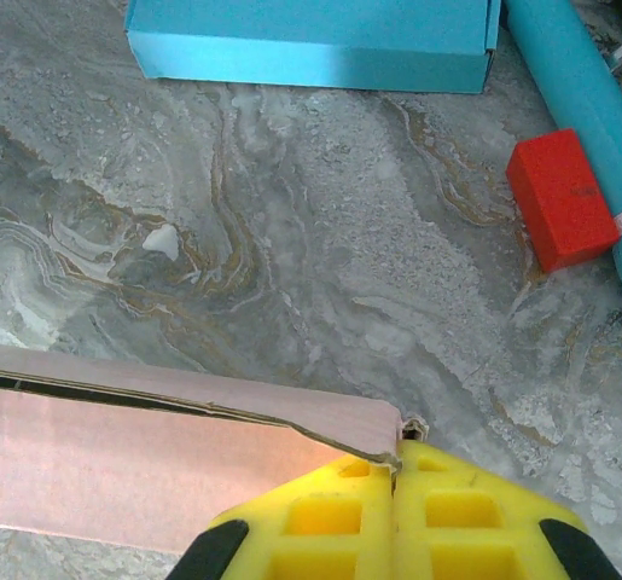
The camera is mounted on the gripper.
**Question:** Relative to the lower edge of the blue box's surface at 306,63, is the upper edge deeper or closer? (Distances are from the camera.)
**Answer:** closer

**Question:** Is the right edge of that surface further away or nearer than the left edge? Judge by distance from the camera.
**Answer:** nearer

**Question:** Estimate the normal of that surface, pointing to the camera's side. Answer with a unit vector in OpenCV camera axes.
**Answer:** (-0.17, 0.91, -0.38)

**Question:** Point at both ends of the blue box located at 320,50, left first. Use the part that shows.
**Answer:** 129,46 and 494,55

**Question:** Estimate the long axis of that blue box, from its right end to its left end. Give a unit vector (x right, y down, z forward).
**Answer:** (-0.97, -0.06, 0.23)

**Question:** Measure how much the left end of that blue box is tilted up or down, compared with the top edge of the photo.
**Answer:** up by 1 degree

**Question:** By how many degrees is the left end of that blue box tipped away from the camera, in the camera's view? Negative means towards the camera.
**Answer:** 14

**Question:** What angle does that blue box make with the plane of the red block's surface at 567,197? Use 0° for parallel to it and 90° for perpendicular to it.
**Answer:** 1 degree

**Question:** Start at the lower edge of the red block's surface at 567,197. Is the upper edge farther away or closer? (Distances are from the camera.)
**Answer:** farther away

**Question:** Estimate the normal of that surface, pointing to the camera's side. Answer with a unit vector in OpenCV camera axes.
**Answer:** (-0.22, -0.23, -0.95)

